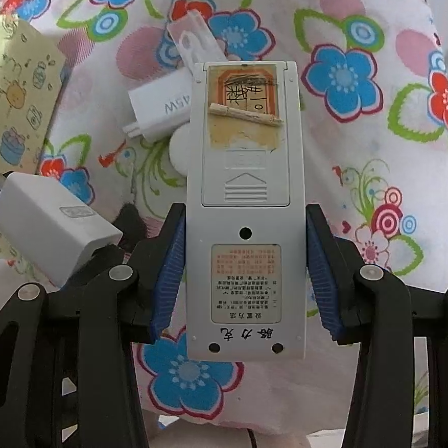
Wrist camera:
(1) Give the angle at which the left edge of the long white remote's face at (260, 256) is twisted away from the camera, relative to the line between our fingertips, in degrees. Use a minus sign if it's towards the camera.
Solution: 3
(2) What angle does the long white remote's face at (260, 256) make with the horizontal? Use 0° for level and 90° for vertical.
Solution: 5 deg
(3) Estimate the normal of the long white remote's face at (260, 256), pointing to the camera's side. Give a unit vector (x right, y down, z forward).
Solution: x=-0.11, y=0.00, z=-0.99
